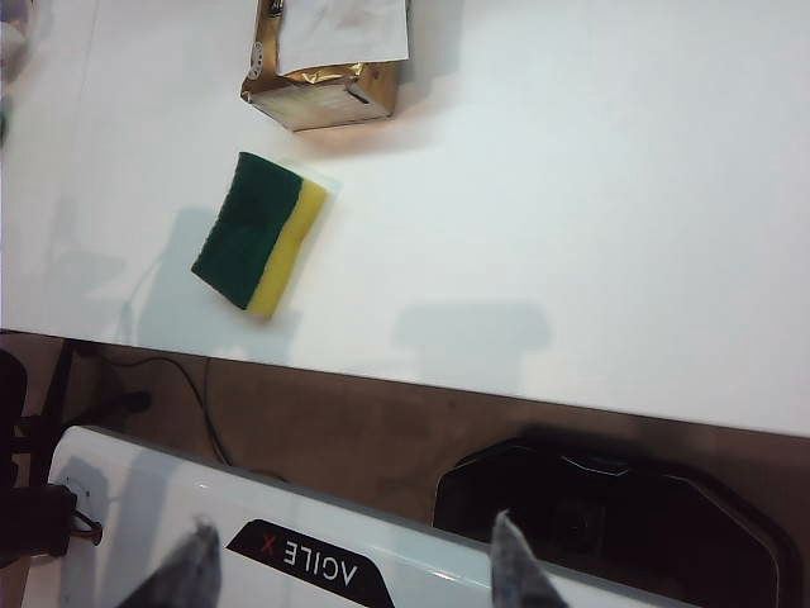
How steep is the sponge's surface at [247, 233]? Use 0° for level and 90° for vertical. 1 degree
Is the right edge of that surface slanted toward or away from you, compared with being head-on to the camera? toward me
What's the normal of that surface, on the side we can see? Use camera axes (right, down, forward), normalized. x=-0.55, y=-0.14, z=-0.82
